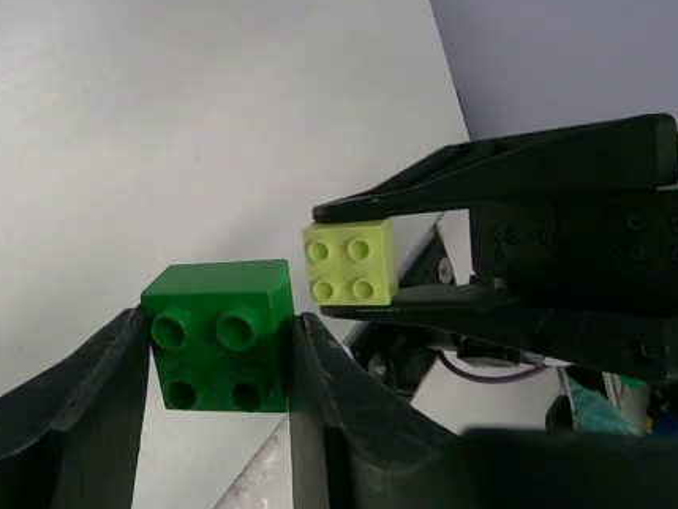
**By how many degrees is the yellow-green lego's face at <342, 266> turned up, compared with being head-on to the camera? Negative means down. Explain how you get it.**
Normal (right, down, forward): (-0.16, 0.24, -0.96)
Result: -15

